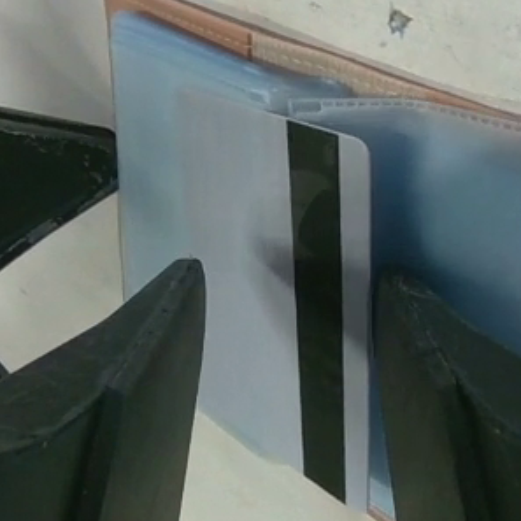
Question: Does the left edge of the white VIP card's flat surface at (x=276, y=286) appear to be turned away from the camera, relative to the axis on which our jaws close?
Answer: Yes

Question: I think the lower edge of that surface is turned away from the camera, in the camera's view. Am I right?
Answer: Yes

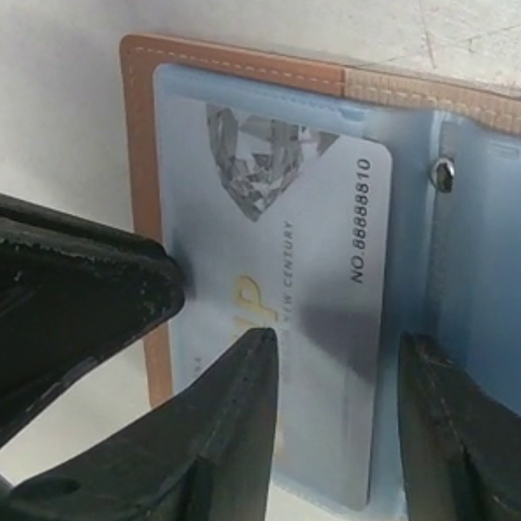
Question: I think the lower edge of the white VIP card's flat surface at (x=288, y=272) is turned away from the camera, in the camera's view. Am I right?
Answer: Yes

